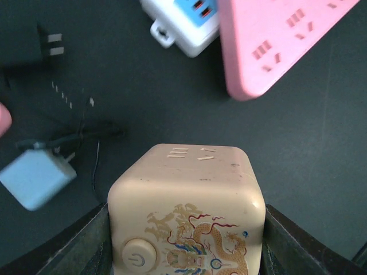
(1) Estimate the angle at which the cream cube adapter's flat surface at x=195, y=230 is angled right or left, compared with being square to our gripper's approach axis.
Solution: 5 degrees left.
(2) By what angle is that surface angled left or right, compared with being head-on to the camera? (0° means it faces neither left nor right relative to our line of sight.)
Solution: 3 degrees left.
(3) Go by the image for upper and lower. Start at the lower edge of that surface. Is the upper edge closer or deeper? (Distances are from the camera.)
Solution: Closer.
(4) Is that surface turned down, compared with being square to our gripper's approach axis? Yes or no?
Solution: No.
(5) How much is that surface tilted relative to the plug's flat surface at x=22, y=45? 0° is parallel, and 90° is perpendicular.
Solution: 15 degrees.
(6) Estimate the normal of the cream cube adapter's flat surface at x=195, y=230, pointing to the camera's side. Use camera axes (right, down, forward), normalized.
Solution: (-0.10, 0.14, -0.99)
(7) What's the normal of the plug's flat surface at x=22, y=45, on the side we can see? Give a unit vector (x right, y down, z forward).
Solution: (0.08, -0.06, -1.00)
